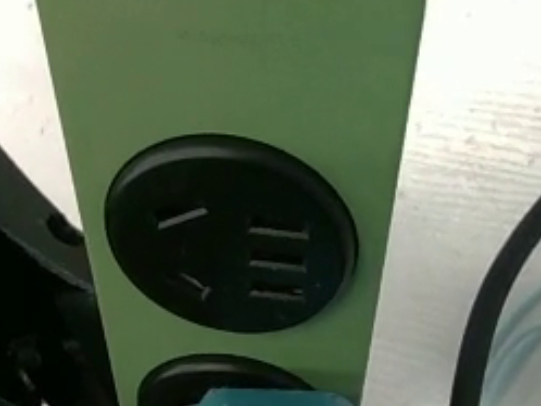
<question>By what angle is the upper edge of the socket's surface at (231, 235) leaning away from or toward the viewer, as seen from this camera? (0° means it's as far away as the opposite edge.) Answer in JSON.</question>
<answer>{"direction": "toward", "degrees": 43}</answer>
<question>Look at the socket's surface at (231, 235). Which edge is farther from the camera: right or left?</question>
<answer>left</answer>
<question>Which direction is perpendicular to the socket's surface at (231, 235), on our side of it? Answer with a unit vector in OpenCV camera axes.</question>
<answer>[-0.15, 0.64, -0.75]</answer>
